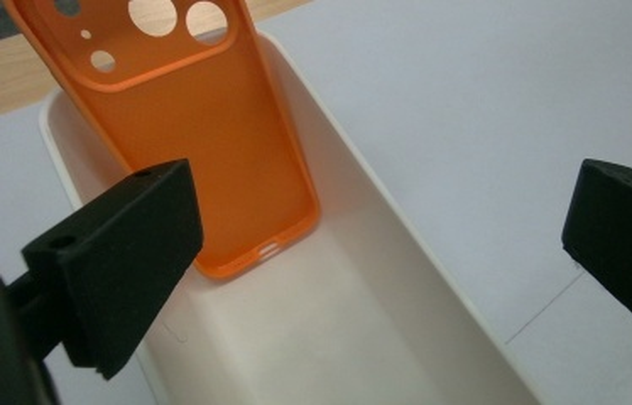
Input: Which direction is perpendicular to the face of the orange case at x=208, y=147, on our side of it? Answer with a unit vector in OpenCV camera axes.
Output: [0.40, 0.45, -0.80]
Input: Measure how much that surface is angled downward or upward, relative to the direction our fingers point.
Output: 13 deg downward
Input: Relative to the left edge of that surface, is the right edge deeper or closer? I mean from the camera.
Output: deeper
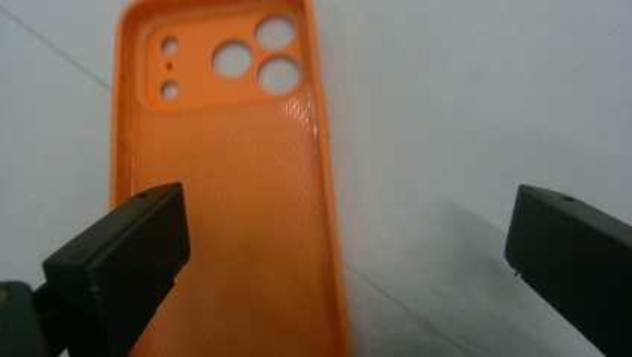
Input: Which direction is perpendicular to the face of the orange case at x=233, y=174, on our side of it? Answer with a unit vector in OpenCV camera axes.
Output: [-0.06, -0.22, -0.97]
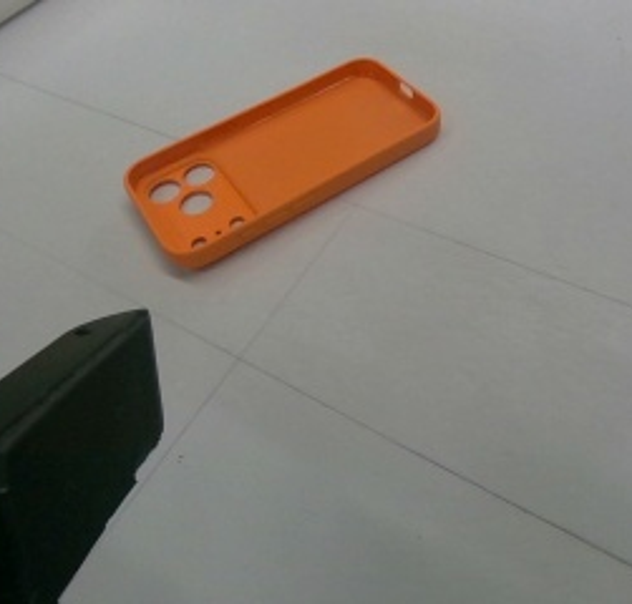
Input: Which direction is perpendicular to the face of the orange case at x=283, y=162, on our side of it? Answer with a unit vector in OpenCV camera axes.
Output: [-0.18, -0.54, -0.82]
